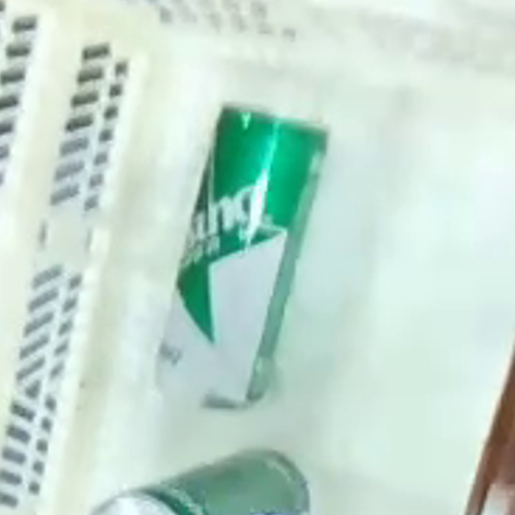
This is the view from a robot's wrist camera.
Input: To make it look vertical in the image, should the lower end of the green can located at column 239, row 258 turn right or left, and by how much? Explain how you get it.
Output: Ends: lower column 203, row 402; upper column 276, row 114
Result: Turn it 14 degrees right.
